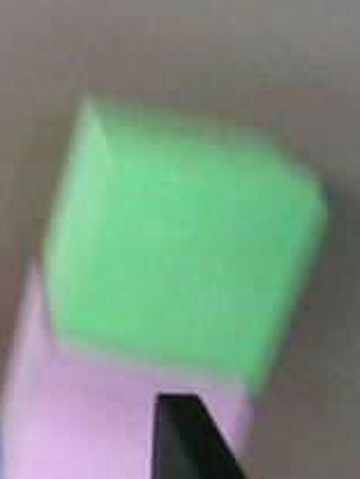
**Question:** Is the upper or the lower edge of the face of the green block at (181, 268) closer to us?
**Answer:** upper

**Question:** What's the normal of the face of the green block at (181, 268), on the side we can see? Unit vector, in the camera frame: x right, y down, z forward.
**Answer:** [0.12, 0.35, -0.93]

